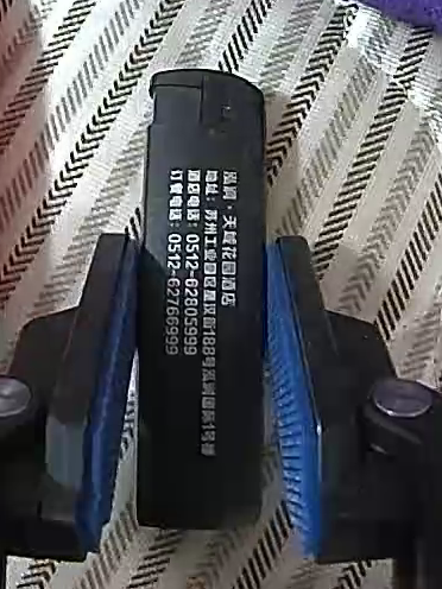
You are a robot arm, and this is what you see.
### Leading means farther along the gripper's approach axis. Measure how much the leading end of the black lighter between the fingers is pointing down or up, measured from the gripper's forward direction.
54° up

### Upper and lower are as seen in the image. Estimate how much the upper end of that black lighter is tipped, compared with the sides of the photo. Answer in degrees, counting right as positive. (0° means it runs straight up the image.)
3

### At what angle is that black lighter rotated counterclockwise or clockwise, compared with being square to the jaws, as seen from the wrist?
3° clockwise

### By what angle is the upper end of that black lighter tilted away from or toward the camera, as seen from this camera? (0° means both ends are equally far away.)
4° away

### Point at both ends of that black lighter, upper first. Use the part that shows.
column 213, row 70 and column 191, row 530

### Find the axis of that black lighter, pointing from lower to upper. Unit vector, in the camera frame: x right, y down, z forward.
(0.04, -1.00, 0.07)

